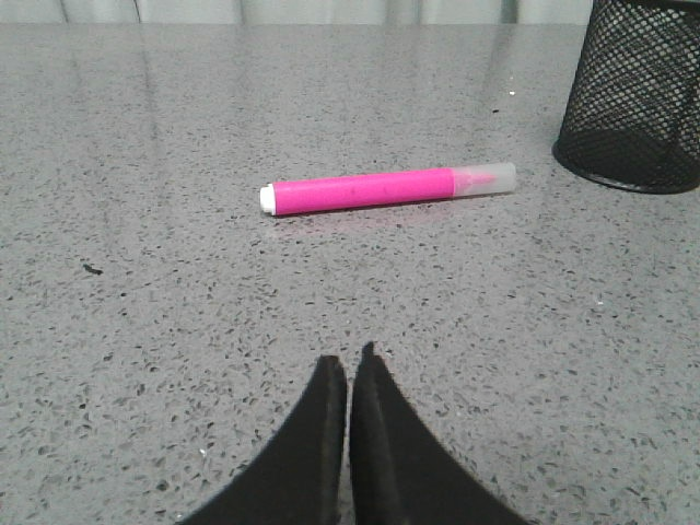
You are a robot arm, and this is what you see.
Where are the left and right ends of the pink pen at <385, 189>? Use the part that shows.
<260, 201> and <515, 175>
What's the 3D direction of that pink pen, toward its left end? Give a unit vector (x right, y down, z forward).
[-0.96, 0.13, -0.23]
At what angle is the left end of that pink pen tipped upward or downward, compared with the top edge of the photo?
Down by 6°
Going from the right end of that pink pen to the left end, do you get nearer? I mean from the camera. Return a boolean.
True
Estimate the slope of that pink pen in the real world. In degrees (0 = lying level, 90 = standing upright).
0°
